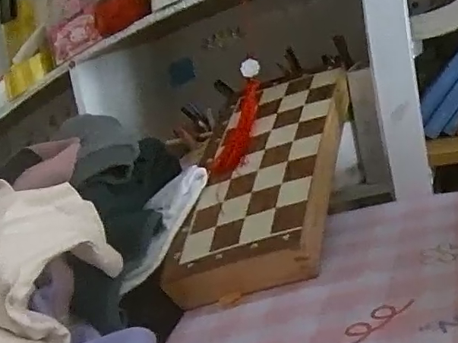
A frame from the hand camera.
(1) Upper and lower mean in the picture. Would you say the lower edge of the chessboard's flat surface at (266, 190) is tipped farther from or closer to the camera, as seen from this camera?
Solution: Closer
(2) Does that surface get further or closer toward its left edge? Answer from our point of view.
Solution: Further
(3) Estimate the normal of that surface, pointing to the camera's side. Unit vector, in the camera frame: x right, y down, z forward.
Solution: [-0.45, -0.71, -0.54]
